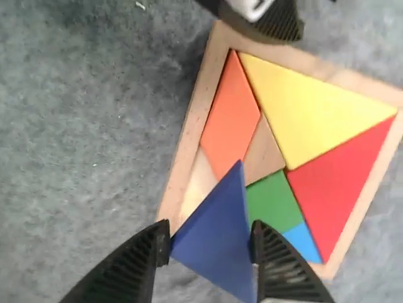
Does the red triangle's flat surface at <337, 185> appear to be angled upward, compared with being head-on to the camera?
No
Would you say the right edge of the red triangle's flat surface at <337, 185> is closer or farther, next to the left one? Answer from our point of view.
Farther
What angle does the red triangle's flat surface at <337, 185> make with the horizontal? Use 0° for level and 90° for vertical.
3 degrees
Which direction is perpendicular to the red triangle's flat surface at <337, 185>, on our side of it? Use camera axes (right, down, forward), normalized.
(0.07, 0.42, -0.90)
